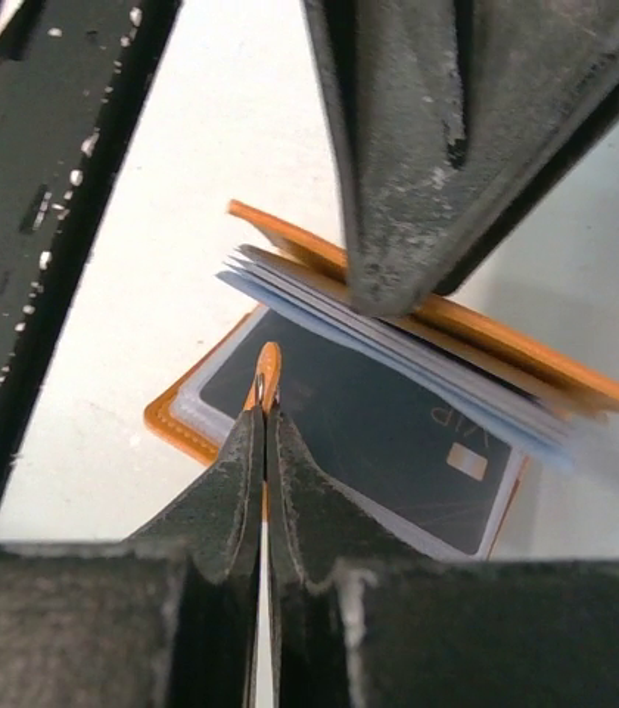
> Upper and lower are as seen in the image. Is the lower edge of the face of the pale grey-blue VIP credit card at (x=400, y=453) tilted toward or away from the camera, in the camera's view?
Toward the camera
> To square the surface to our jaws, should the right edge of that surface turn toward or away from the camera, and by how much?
Turn it 2 degrees away from the camera
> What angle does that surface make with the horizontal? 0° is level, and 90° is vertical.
19 degrees
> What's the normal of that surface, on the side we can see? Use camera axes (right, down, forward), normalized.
[0.02, -0.41, -0.91]
